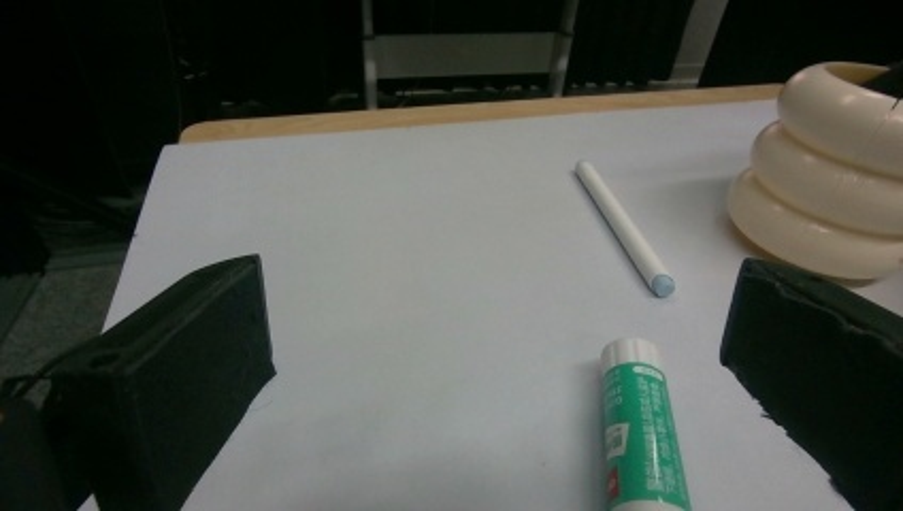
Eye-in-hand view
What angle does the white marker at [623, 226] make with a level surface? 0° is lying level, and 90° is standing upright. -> 0 degrees
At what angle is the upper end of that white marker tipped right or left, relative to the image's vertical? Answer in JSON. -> {"direction": "left", "degrees": 34}
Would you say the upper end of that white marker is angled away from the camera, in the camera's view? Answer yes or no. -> Yes
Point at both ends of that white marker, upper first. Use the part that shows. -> [579, 162] and [668, 294]
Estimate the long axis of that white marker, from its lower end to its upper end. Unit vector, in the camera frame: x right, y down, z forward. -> [-0.09, -0.61, 0.78]
